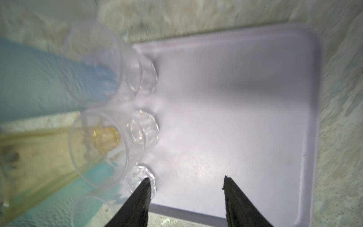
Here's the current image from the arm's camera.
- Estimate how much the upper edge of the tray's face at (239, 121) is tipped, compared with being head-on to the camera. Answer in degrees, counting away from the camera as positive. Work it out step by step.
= Normal (right, down, forward): x=-0.29, y=0.11, z=-0.95
Result: -10
